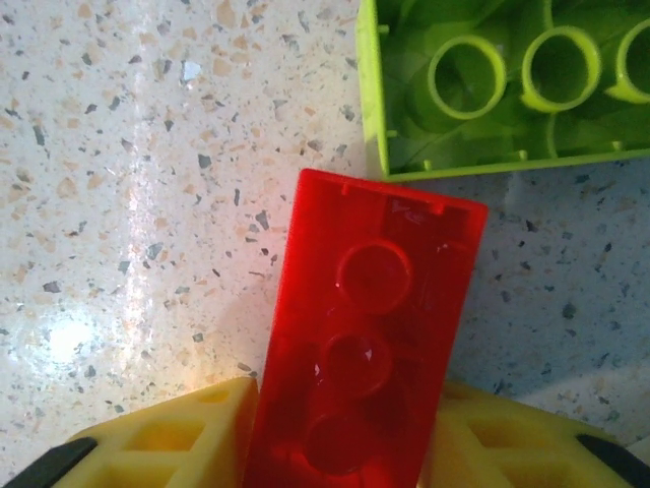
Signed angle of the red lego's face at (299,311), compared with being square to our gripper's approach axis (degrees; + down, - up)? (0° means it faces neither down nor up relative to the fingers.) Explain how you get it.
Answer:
Normal (right, down, forward): (-0.07, 0.11, -0.99)
Fingers: (0.01, -0.43, 0.90)
Result: -19
